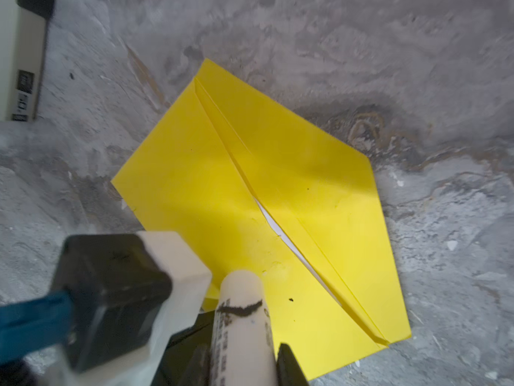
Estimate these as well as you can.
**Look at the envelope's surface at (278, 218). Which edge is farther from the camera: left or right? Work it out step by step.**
Normal (right, down, forward): x=-0.24, y=0.14, z=-0.96
Result: left

